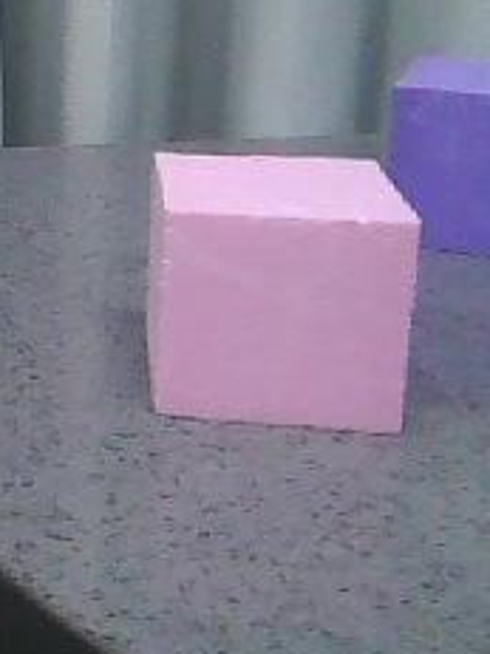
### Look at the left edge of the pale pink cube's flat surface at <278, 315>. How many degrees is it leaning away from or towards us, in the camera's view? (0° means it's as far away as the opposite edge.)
6 deg towards us.

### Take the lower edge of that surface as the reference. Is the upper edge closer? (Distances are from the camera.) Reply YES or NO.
YES

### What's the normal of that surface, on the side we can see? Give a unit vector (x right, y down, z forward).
x=0.07, y=0.37, z=-0.93

